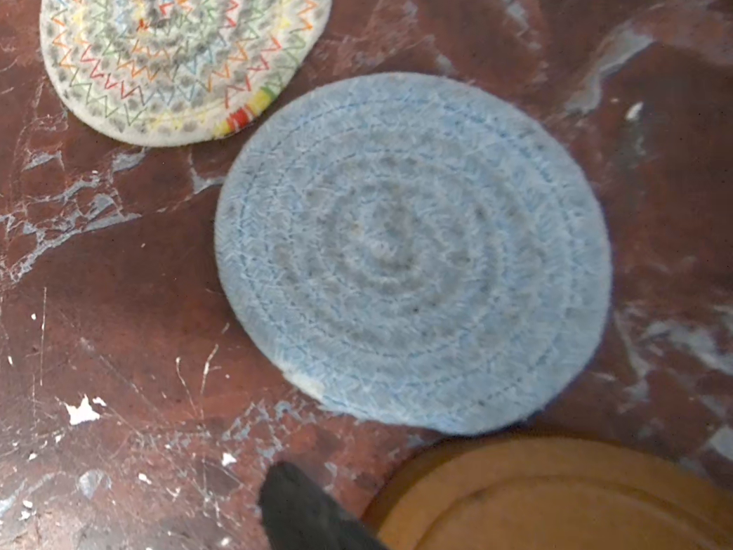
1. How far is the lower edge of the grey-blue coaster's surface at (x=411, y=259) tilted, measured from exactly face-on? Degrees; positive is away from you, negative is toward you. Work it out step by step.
Normal (right, down, forward): [0.31, -0.02, -0.95]
Result: -3
